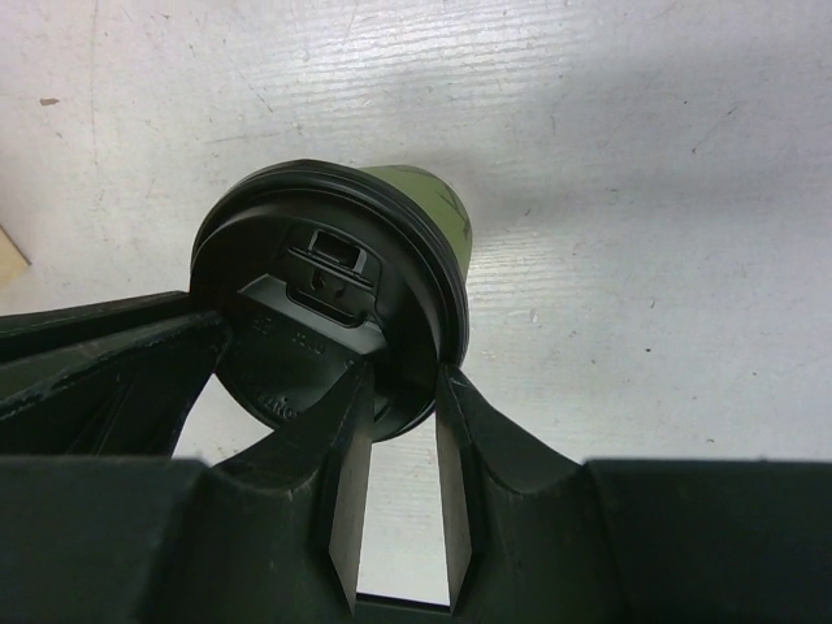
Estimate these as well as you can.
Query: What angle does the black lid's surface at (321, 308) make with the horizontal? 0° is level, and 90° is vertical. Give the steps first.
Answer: Normal (right, down, forward): [-0.22, 0.46, -0.86]
Up: [-0.24, 0.39, -0.89]
Result: 5°
